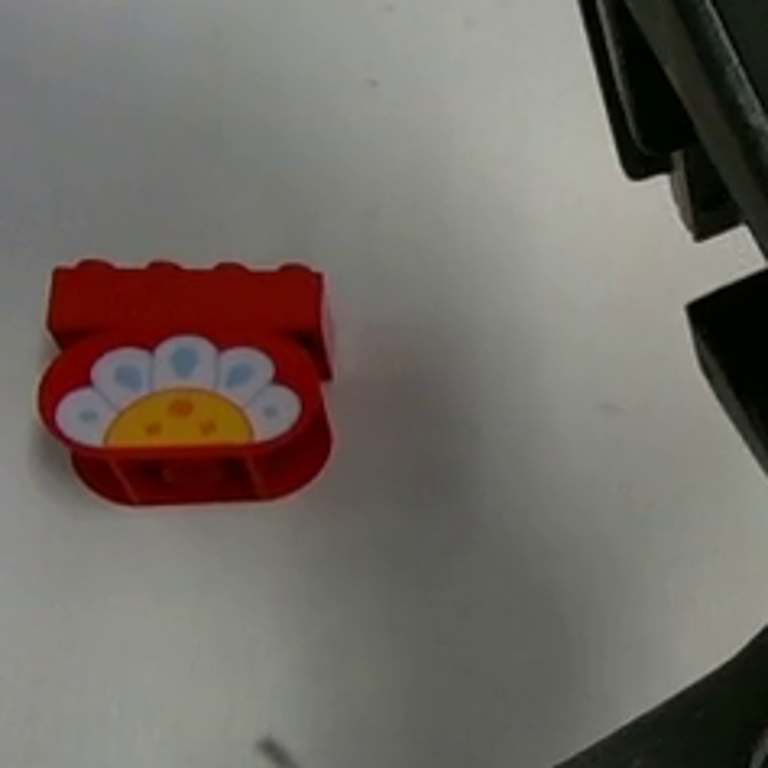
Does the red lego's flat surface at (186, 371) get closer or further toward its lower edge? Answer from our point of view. Closer
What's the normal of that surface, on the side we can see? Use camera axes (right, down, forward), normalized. (-0.07, -0.49, -0.87)
